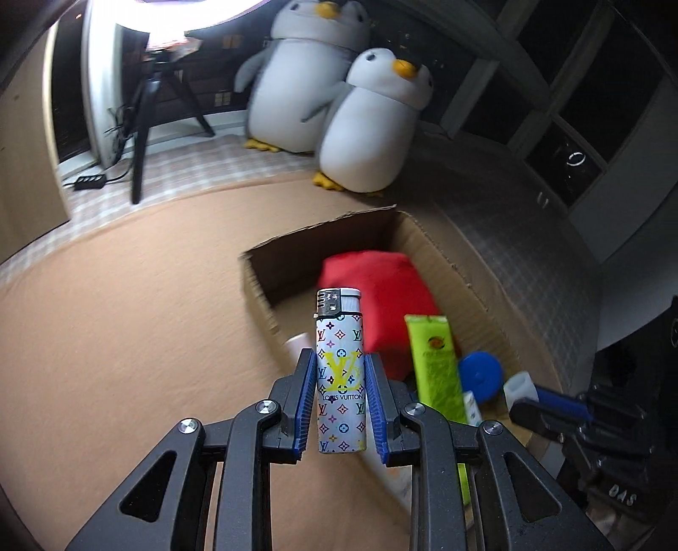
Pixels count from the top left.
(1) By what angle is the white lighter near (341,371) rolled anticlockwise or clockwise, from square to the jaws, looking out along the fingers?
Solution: 2° anticlockwise
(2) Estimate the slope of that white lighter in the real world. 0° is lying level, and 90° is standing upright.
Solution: 11°
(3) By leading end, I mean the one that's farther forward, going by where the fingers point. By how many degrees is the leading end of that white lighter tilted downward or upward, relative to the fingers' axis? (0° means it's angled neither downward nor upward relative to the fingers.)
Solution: 54° up
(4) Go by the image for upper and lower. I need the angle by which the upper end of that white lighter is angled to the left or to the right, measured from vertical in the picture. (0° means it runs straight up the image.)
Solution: 2° left
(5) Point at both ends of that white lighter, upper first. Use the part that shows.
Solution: (338,288) and (343,453)
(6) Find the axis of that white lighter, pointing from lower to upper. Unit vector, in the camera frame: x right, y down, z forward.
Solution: (-0.03, -0.92, 0.39)
